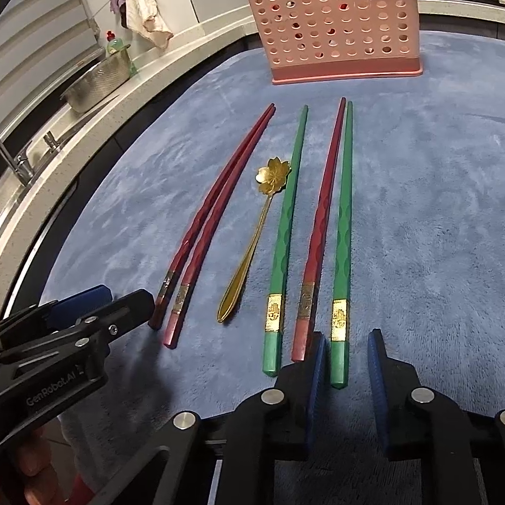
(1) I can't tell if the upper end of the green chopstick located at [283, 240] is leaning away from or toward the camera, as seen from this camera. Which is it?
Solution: Away from the camera.
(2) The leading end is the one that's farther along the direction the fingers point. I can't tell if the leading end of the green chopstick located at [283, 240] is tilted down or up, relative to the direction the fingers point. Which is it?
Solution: Up.
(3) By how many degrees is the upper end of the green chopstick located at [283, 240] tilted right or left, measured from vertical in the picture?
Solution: Right by 8°.
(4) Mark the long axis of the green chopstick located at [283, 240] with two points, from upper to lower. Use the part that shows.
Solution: [306, 105] and [270, 376]
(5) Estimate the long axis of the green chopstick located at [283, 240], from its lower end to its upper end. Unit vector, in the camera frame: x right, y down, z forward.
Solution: (0.16, -0.81, 0.56)
